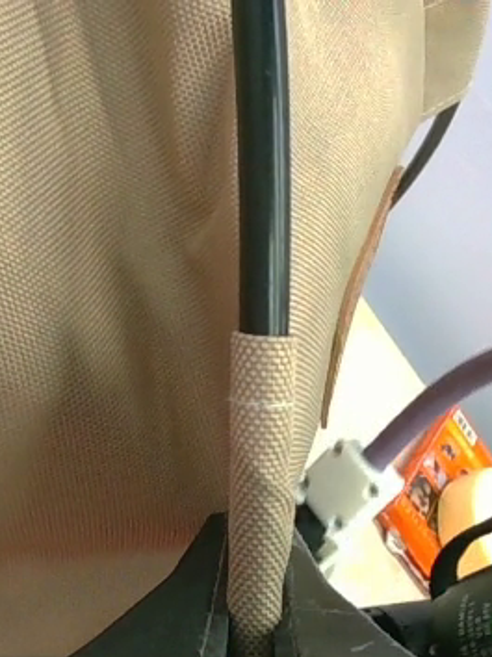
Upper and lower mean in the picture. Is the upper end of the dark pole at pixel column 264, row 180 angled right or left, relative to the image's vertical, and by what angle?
0 degrees

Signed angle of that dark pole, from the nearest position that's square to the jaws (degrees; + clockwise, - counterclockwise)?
0

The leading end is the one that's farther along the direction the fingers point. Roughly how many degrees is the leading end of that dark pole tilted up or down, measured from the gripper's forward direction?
up by 49 degrees

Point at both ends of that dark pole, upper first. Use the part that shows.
column 264, row 0 and column 264, row 337

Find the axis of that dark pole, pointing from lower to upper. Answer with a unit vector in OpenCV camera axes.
x=0.00, y=-1.00, z=0.00

